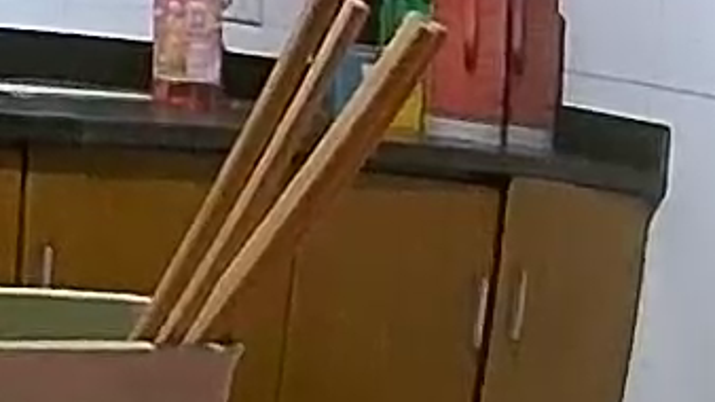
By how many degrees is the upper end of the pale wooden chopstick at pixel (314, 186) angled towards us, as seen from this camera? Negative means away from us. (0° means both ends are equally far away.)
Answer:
3
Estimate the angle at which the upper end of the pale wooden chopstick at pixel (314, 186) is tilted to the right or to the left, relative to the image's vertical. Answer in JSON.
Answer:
{"direction": "right", "degrees": 39}
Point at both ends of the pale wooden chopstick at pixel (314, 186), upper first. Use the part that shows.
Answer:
(438, 26) and (184, 344)
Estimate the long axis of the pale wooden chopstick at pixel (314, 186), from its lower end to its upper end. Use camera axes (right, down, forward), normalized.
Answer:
(0.66, -0.75, -0.04)
